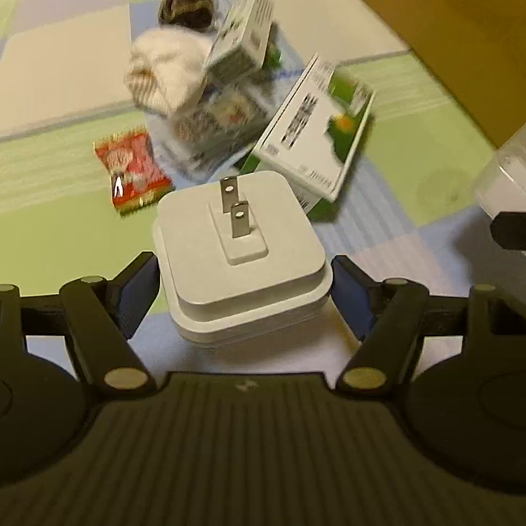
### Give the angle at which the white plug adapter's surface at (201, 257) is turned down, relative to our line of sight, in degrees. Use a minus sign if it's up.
-32

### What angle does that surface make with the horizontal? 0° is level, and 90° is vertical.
7 degrees

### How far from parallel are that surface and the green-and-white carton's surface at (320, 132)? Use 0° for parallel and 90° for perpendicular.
21 degrees

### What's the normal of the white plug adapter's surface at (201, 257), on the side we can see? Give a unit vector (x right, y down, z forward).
x=0.04, y=-0.52, z=-0.85

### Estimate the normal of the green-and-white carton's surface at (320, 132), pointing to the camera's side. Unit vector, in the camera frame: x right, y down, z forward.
x=0.33, y=-0.31, z=-0.89

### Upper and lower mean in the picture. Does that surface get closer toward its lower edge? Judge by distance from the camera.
yes

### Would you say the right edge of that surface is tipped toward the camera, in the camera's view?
no

